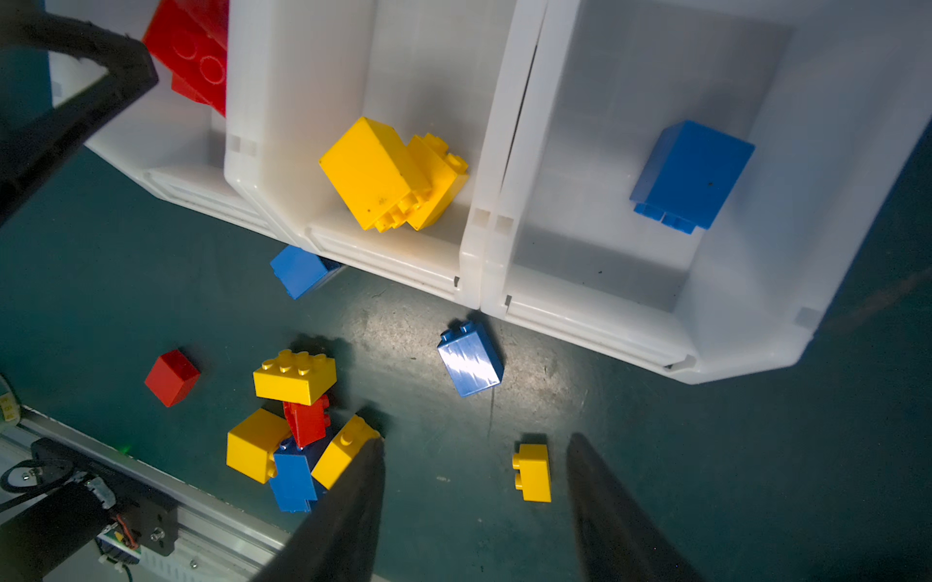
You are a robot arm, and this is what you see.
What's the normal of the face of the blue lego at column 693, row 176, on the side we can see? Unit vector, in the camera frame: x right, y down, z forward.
(-0.23, 0.25, -0.94)
